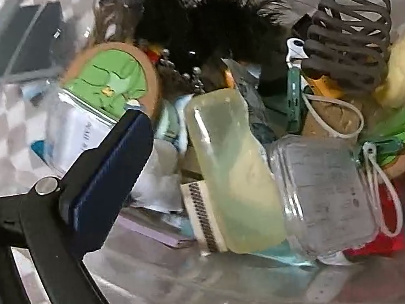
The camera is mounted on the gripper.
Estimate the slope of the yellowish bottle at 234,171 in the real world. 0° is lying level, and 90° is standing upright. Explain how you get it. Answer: Ends: lower 260,250; upper 212,91
Axis, upper to lower (right, down, forward): [0.23, 0.97, -0.13]
Up: [-0.33, -0.21, -0.92]
Result: 9 degrees
